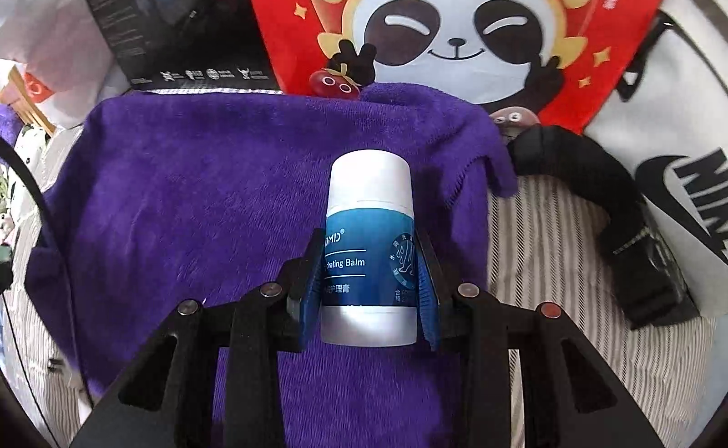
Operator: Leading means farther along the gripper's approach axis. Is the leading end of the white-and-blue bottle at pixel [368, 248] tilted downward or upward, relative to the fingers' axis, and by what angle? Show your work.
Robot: Ends: upper [370, 149]; lower [366, 346]
Axis, lower to upper (right, down, forward): (0.02, -0.96, 0.29)
Fingers: (0.02, -0.45, 0.89)
Result: 46 deg upward
